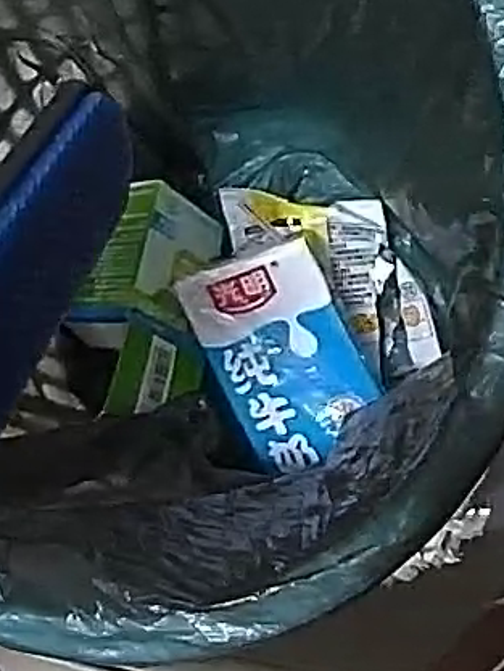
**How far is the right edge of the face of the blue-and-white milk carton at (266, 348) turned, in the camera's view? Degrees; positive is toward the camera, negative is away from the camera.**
19

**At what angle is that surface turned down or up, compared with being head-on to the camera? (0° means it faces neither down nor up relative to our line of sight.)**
0 degrees

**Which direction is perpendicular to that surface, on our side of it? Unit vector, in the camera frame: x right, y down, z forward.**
x=-0.35, y=-0.01, z=-0.94

